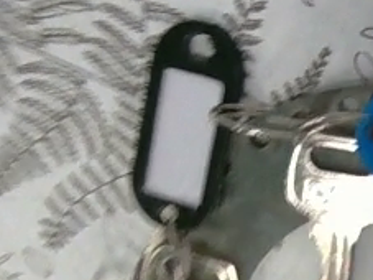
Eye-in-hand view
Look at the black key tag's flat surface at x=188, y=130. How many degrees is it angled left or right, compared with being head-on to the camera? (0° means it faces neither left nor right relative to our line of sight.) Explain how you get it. Normal (right, down, forward): (-0.42, 0.07, -0.90)
Result: 25 degrees left.
